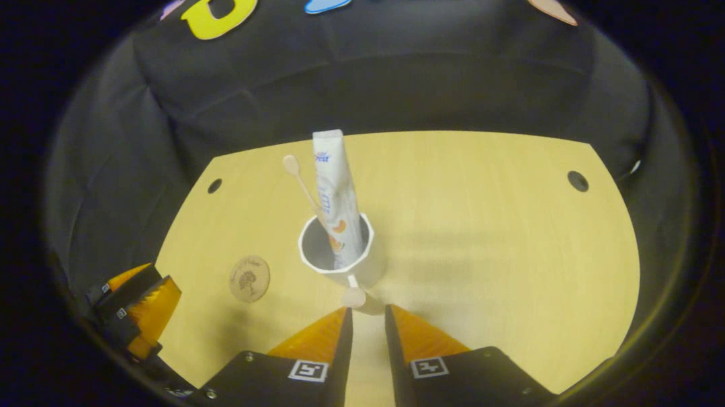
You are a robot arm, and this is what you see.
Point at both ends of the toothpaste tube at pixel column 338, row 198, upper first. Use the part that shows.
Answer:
column 326, row 130 and column 351, row 266
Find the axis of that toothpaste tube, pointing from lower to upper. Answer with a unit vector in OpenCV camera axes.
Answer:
(-0.11, -0.91, -0.40)
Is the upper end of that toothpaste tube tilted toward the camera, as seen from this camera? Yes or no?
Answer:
yes
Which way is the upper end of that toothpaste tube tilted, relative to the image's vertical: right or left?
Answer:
left
